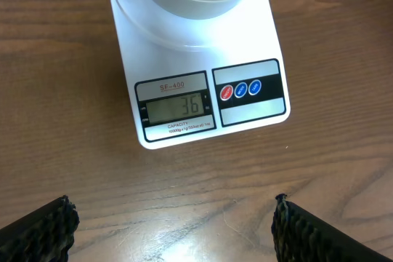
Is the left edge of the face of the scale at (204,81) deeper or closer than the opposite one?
Closer.
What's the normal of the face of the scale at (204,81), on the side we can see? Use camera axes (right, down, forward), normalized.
x=0.21, y=0.02, z=-0.98
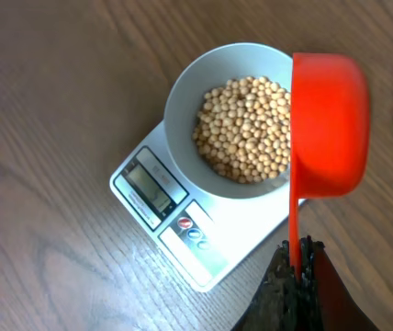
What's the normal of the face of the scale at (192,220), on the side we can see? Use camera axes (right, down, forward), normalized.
x=-0.45, y=0.01, z=-0.89
